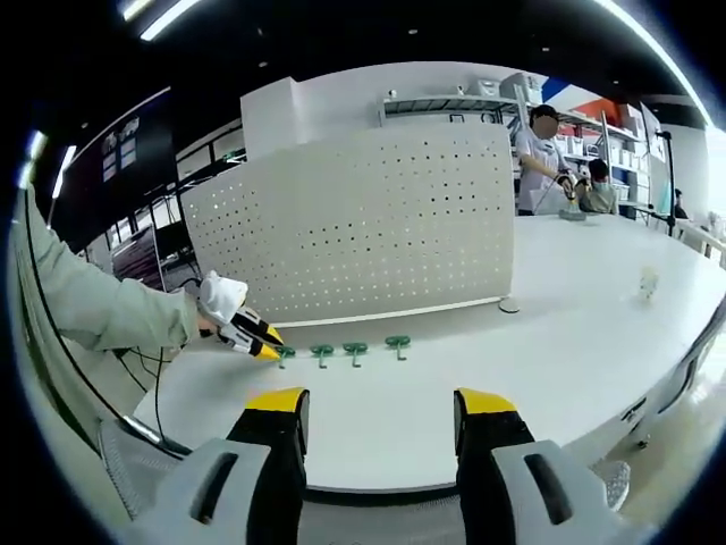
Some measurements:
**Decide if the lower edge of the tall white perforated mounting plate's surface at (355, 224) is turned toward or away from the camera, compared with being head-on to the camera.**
Away.

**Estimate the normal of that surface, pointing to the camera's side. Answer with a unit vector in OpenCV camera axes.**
x=-0.08, y=0.39, z=-0.92

